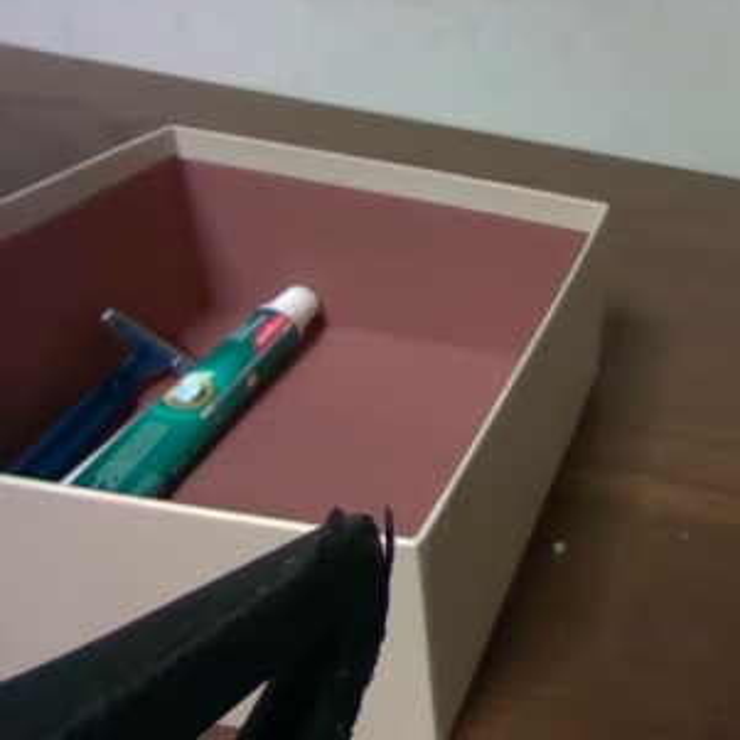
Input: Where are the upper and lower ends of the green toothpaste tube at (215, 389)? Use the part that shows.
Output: (311, 290) and (105, 502)
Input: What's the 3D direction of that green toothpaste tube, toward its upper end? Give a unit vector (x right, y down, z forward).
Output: (0.43, -0.64, 0.63)
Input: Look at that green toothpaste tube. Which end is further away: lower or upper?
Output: Upper
